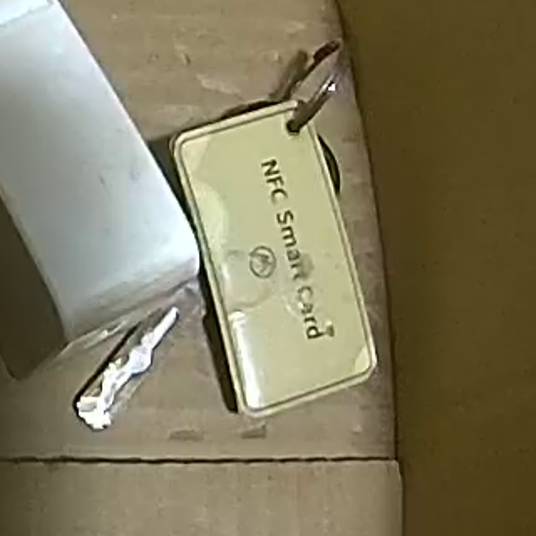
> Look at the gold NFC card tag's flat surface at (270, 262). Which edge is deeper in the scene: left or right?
The right edge.
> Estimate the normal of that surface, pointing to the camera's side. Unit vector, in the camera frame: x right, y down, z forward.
(0.42, -0.17, -0.89)
